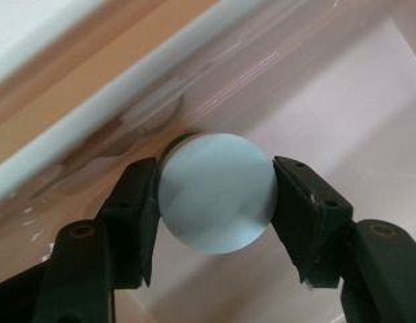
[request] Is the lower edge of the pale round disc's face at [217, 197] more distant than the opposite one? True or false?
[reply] true
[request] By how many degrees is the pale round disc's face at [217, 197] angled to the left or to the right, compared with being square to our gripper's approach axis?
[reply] 5 degrees to the right
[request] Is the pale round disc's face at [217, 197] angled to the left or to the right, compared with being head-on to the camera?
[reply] to the right
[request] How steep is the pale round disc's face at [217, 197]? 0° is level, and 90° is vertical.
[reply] 1 degree
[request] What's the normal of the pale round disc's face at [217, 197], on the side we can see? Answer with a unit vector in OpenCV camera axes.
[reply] [0.16, 0.10, -0.98]
